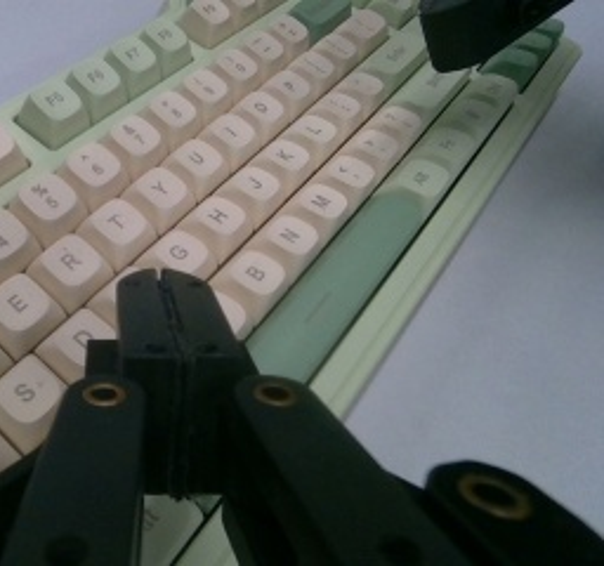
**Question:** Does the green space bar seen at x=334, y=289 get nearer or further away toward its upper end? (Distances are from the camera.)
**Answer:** Further away

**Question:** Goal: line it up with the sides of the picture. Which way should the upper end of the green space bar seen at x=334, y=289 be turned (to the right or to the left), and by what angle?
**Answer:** Turn it 37° left

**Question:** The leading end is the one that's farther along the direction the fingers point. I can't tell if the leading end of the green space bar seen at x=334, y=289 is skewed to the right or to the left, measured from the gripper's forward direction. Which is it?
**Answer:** Right

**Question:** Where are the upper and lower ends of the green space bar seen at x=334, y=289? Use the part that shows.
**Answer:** x=406, y=193 and x=268, y=376

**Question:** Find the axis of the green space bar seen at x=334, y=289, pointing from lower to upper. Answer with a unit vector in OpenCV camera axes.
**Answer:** (0.45, -0.59, 0.67)

